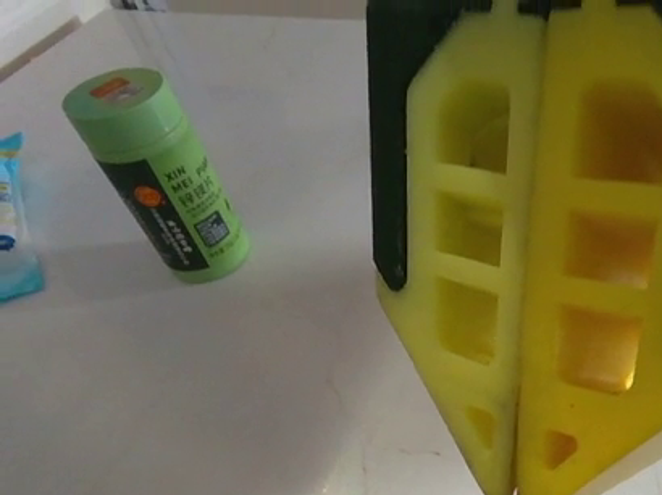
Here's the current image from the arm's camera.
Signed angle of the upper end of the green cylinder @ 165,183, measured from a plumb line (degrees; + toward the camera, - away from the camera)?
-2
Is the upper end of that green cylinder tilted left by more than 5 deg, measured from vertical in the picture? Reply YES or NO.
YES
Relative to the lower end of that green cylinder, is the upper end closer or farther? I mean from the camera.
Closer
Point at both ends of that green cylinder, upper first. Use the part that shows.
103,73 and 219,277
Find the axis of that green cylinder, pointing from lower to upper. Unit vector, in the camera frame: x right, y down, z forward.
(-0.27, -0.77, -0.58)
